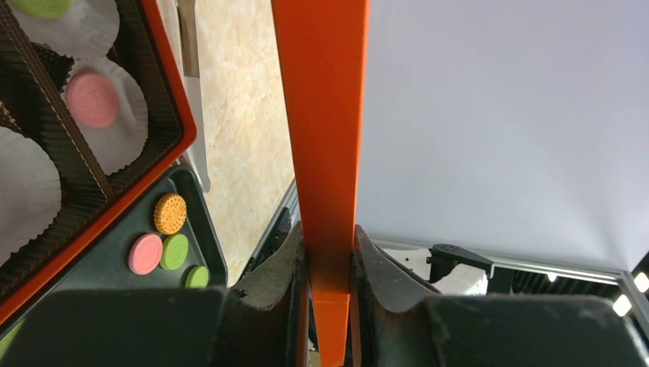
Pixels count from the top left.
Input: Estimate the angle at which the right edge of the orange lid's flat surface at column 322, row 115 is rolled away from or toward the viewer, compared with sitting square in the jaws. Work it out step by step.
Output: Normal (right, down, forward): (-0.06, 0.71, -0.70)
Line between the fingertips: (1.00, 0.00, -0.02)
Result: Toward by 3 degrees.
